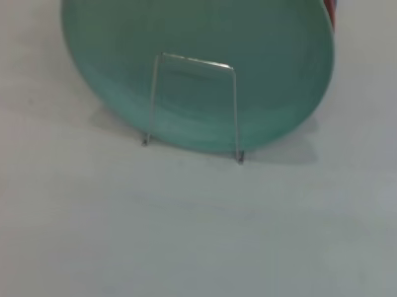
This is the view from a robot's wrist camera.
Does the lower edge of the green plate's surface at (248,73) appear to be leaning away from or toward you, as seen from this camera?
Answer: away from me
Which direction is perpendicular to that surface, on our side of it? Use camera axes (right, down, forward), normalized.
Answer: [-0.17, 0.26, -0.95]
